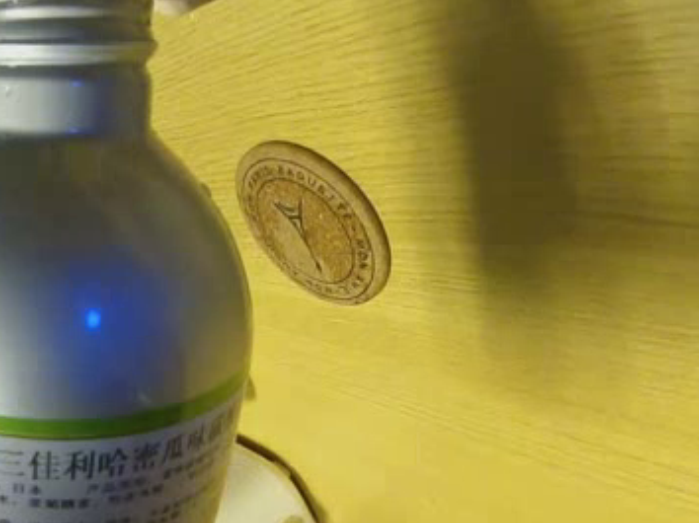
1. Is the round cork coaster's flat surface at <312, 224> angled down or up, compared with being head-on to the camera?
Down.
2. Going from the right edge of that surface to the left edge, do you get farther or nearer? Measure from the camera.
Farther.
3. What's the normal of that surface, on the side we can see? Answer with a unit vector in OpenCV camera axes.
[-0.61, 0.54, -0.58]
